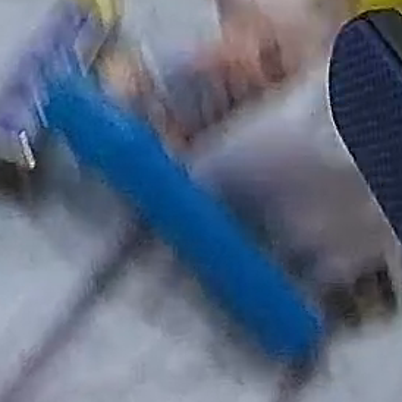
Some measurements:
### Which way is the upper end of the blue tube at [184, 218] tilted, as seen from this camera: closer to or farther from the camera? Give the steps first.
Ends: upper [52, 78]; lower [317, 353]
Axis, lower to upper (right, down, forward): x=-0.68, y=-0.71, z=0.17
Result: farther

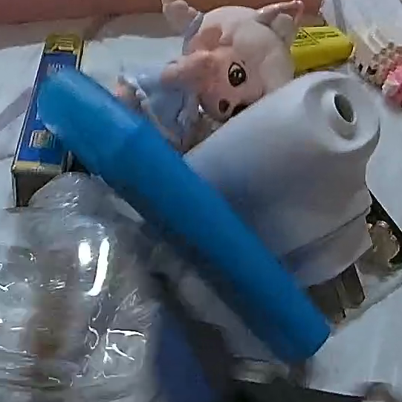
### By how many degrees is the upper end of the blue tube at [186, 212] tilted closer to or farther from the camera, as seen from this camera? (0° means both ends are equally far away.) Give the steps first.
Ends: upper [47, 78]; lower [315, 351]
Axis, lower to upper (right, down, forward): x=-0.72, y=-0.70, z=0.06
Result: 4° farther

